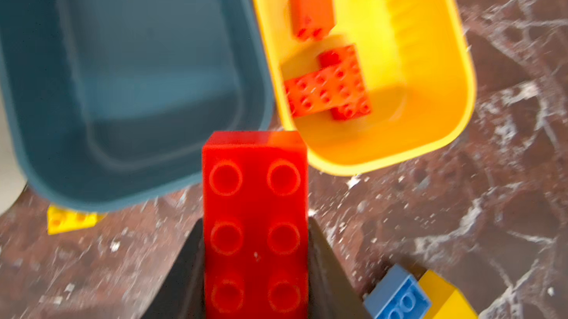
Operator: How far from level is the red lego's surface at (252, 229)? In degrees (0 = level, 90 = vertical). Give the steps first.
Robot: Normal (right, down, forward): [0.10, 0.27, -0.96]
Up: [0.26, 0.14, -0.96]
Result: 12°.
